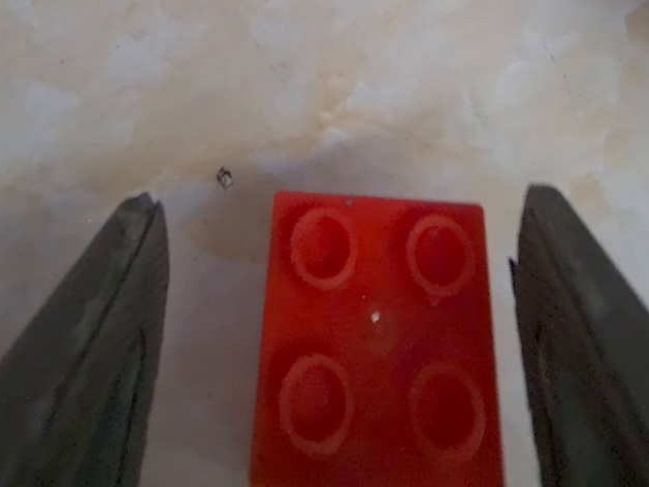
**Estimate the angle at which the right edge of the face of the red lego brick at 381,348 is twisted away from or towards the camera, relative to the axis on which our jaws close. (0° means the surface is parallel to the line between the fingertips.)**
1 deg away.

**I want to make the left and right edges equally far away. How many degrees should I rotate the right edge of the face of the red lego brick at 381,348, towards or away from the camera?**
Turn it 4 deg towards the camera.

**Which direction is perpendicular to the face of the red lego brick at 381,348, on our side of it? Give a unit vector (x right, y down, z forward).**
(0.01, -0.23, -0.97)

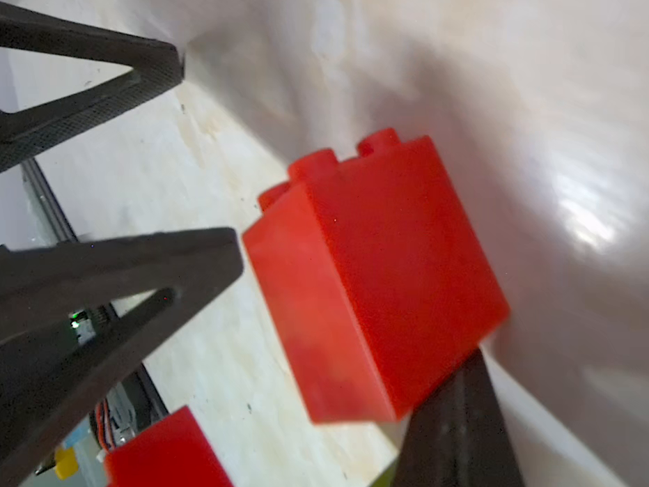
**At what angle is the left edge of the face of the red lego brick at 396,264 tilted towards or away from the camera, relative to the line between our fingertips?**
34 deg towards.

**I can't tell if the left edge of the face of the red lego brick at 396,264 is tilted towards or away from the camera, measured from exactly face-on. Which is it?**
Towards.

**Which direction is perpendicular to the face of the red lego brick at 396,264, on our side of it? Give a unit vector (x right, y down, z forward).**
(0.33, -0.21, -0.92)

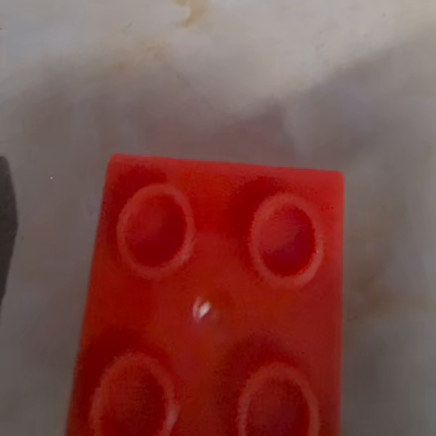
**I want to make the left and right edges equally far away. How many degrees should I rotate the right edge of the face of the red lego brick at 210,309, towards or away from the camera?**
0 deg.

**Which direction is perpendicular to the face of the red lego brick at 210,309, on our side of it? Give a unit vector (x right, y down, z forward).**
(0.00, 0.00, -1.00)

